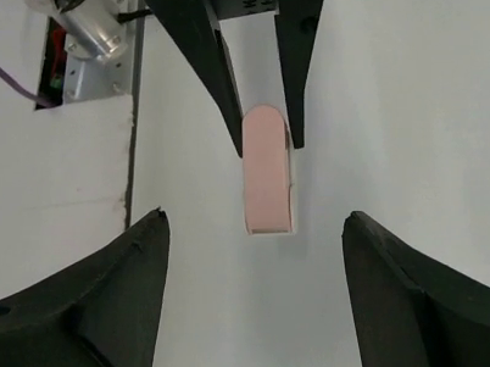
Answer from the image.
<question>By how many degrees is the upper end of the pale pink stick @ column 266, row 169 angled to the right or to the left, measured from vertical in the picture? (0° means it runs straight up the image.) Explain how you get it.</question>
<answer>Ends: upper column 262, row 105; lower column 270, row 233
Result: left by 3°</answer>
